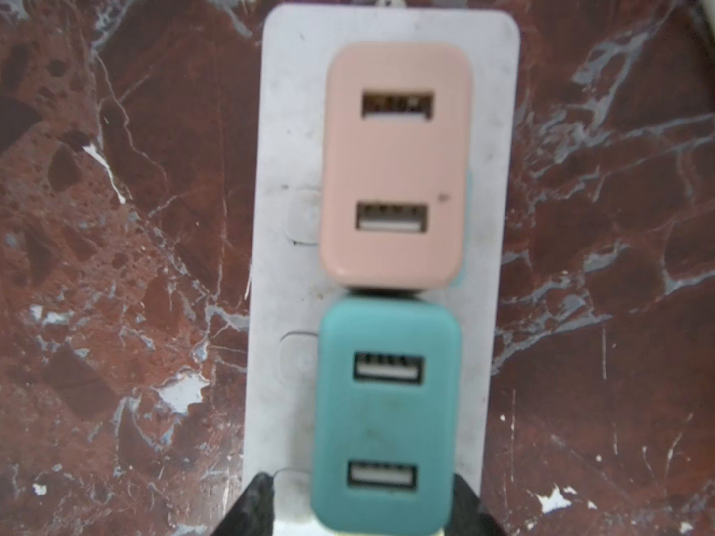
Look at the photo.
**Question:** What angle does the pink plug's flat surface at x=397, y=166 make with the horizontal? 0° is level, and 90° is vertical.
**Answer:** 2 degrees.

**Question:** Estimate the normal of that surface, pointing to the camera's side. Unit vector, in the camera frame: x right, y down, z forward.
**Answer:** x=-0.05, y=-0.06, z=-1.00

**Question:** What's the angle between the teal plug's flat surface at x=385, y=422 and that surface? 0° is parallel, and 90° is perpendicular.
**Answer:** 1 degree.

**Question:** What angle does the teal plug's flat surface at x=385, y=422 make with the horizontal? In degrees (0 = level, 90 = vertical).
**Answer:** 1 degree.

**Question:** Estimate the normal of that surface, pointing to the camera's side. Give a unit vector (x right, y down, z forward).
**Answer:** x=-0.04, y=-0.06, z=-1.00

